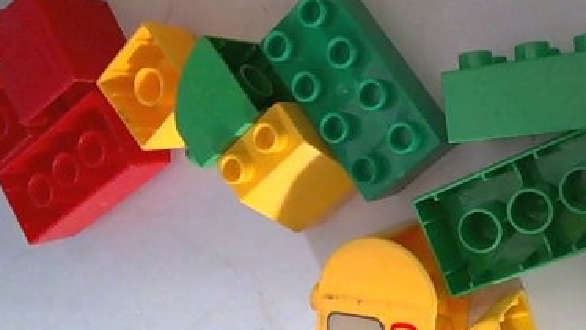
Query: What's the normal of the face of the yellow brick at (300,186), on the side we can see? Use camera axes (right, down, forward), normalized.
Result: x=0.00, y=0.64, z=-0.77
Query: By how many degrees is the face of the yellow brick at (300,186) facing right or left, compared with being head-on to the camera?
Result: Right by 1 degree.
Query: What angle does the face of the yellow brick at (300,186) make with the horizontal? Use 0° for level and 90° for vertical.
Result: 47 degrees.
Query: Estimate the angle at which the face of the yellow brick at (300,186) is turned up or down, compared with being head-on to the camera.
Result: Down by 41 degrees.
